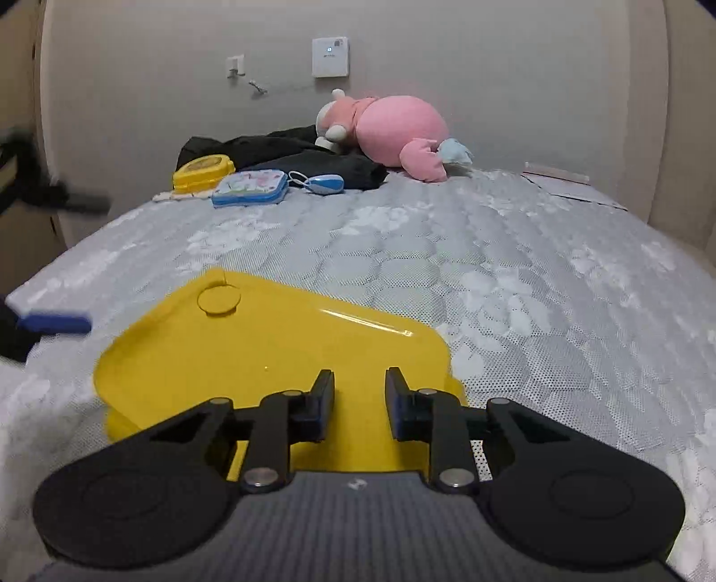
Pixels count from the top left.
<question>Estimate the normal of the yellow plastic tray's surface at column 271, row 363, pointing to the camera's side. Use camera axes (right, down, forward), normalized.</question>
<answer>[0.06, -0.83, -0.55]</answer>
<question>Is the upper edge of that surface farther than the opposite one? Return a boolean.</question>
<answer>True</answer>
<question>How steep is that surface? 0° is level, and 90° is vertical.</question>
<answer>3°</answer>
